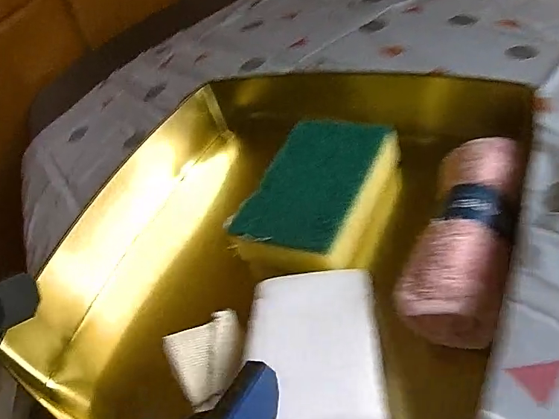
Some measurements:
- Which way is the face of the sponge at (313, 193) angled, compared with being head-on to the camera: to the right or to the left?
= left
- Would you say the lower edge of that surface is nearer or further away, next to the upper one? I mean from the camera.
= nearer
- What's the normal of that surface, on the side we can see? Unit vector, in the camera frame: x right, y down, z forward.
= (-0.35, -0.64, -0.68)
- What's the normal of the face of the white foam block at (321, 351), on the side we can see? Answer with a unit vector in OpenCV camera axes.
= (-0.13, -0.86, -0.50)
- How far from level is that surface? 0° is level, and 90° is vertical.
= 17°
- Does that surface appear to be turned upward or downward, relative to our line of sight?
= up
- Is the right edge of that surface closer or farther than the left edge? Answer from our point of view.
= closer
